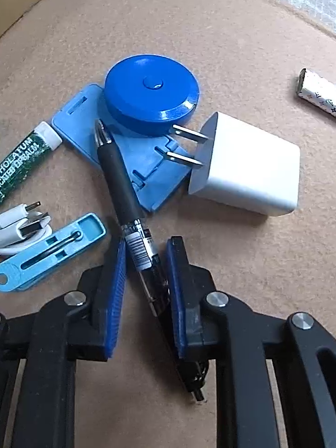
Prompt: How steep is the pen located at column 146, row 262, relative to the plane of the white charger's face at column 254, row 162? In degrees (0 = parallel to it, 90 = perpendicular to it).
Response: 5 degrees.

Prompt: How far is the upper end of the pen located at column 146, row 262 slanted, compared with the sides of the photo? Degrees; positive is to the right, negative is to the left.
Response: -20

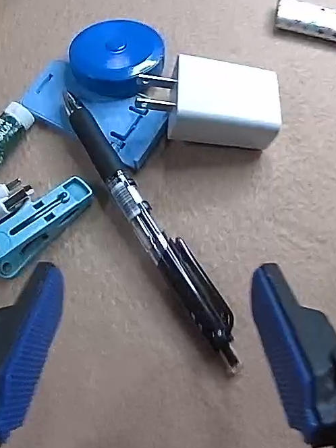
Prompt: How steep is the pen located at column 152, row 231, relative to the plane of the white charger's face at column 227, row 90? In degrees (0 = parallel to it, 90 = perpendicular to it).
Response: 5 degrees.

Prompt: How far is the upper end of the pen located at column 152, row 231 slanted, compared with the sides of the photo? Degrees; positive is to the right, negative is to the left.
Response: -34

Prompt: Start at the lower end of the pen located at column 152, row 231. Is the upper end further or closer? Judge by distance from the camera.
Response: Further.

